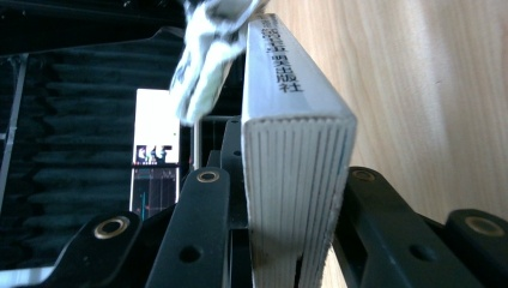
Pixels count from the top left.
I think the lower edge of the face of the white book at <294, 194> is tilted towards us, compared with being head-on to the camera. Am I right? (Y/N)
N

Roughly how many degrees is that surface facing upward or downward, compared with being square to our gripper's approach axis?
Downward by 12 deg

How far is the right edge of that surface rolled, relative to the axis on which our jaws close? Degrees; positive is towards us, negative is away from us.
1

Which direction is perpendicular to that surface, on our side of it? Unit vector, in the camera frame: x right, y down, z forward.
x=-0.02, y=0.49, z=-0.87

